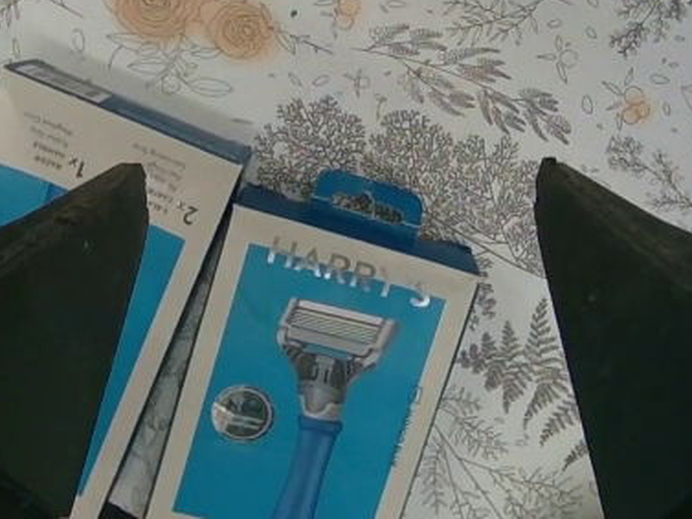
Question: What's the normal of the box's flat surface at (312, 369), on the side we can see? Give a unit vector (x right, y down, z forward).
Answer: x=-0.01, y=0.33, z=-0.94

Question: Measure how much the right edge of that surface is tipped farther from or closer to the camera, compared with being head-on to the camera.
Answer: Closer by 3 degrees.

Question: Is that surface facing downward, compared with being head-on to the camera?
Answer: Yes.

